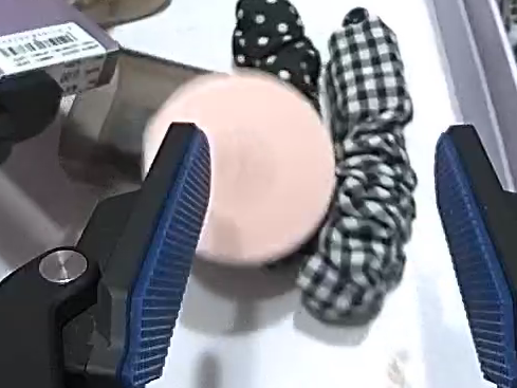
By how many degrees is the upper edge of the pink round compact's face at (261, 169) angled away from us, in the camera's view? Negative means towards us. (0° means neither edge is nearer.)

-2

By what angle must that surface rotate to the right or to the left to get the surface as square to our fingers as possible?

Turn it 13° left

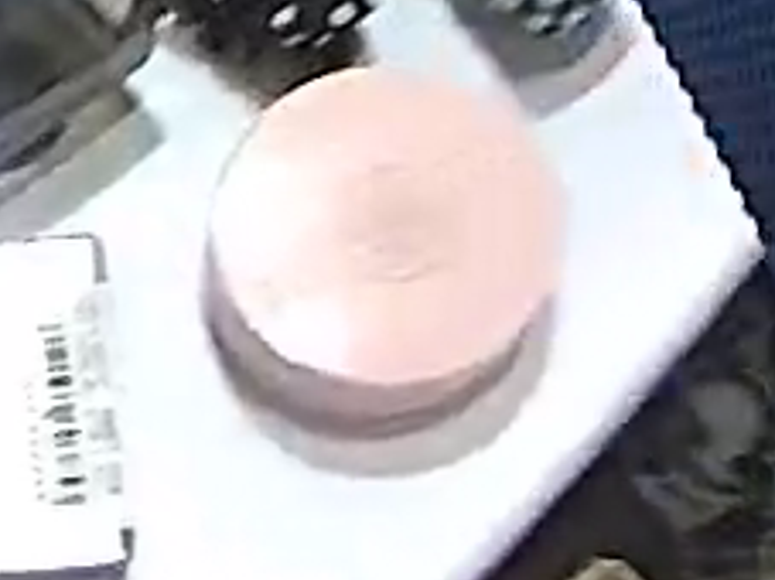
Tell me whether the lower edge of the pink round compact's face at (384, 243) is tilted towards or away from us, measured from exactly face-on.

Towards

